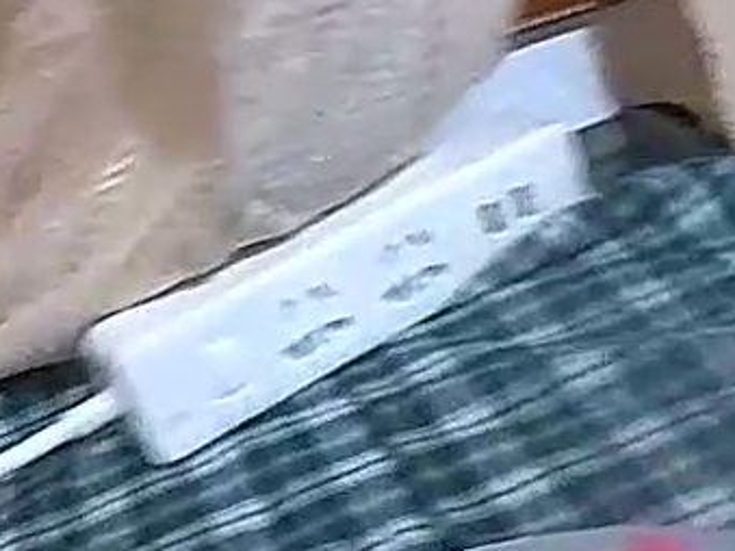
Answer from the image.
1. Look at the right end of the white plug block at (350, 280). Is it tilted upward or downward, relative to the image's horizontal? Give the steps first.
Ends: right (582, 145); left (120, 419)
Result: Up
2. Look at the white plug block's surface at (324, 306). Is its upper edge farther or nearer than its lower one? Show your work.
Normal (right, down, forward): x=0.49, y=0.15, z=-0.86
Result: Nearer
